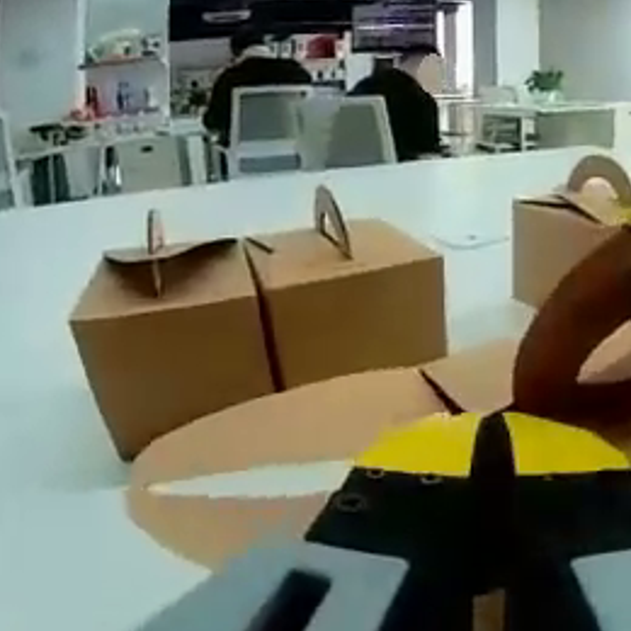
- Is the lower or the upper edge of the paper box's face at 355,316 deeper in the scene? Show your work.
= Normal (right, down, forward): [0.26, 0.36, -0.89]
Result: the lower edge
